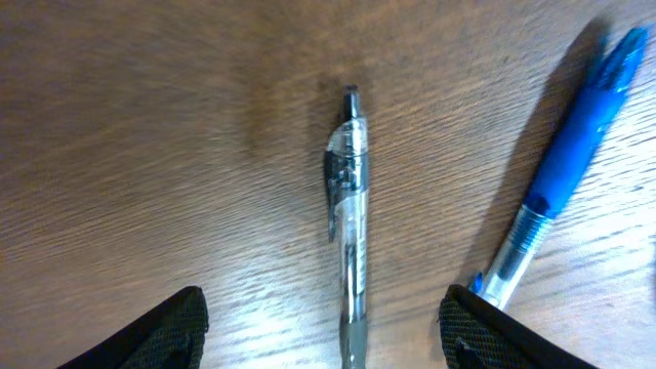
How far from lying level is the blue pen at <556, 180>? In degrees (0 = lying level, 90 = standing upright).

2 degrees

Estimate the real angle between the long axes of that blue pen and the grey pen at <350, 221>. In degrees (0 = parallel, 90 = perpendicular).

14 degrees

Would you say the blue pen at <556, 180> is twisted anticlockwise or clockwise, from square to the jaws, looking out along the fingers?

Clockwise

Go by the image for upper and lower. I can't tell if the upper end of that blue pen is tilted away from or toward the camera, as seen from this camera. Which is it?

Toward

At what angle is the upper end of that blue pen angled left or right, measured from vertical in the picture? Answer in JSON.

{"direction": "right", "degrees": 29}

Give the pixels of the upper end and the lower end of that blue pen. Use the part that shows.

<642, 28> and <488, 302>

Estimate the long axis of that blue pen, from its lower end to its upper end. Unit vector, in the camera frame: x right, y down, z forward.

[0.18, -0.87, -0.45]

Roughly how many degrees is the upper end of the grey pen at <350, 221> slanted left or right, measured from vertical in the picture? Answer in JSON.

{"direction": "left", "degrees": 2}

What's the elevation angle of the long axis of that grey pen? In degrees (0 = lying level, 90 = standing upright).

1 degree

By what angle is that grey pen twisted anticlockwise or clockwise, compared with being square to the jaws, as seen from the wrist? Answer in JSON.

{"direction": "anticlockwise", "degrees": 4}

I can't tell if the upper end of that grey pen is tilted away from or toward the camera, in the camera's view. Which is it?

Toward

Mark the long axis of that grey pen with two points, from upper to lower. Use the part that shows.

<345, 85> and <355, 368>

